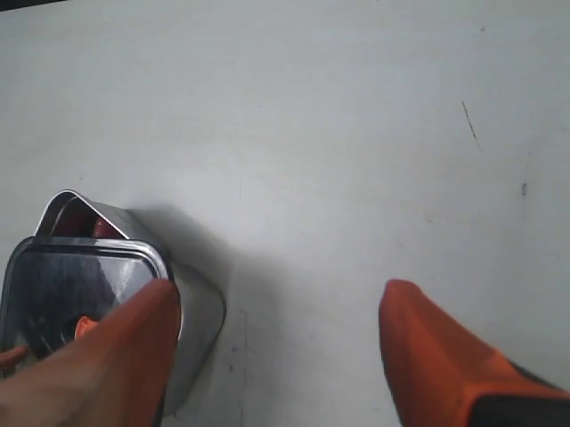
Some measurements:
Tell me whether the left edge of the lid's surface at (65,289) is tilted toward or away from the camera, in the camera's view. away
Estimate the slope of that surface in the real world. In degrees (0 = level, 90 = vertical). 8 degrees
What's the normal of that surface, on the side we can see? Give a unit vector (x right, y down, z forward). (-0.48, 0.00, -0.88)
